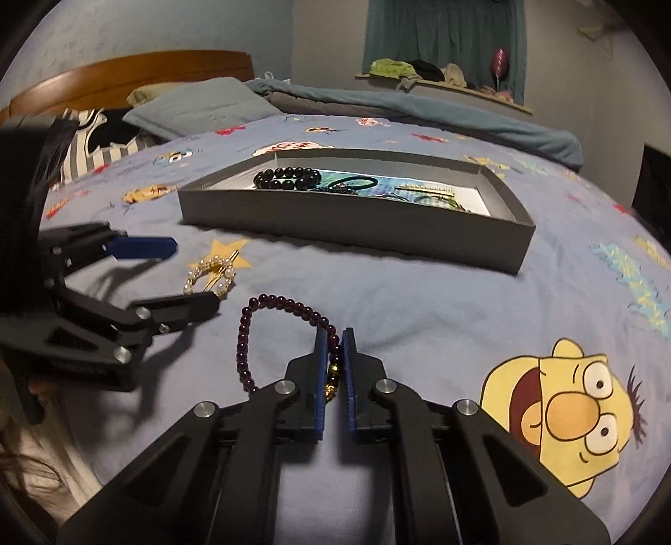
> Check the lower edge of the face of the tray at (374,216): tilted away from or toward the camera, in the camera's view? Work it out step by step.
Normal (right, down, forward): [-0.33, 0.58, -0.74]
Result: Away from the camera.
